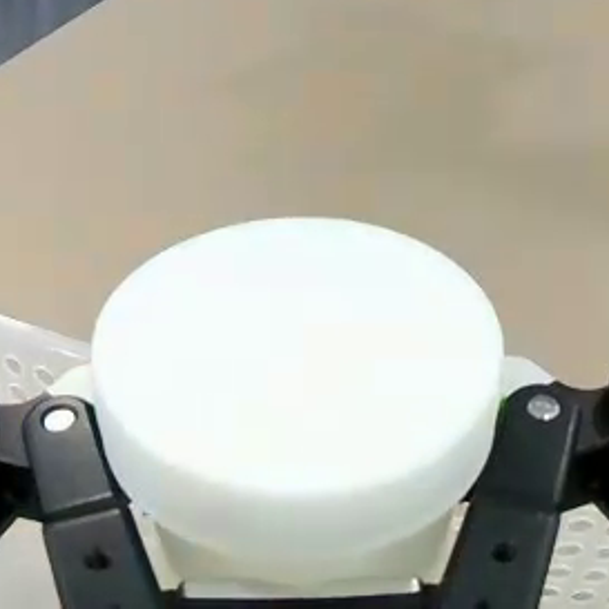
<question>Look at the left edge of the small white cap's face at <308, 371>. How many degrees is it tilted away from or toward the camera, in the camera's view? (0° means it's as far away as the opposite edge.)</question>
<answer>2° away</answer>
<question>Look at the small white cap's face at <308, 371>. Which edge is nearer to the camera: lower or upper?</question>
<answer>lower</answer>
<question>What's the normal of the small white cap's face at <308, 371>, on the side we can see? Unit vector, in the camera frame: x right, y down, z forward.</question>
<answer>[-0.03, -0.75, -0.66]</answer>
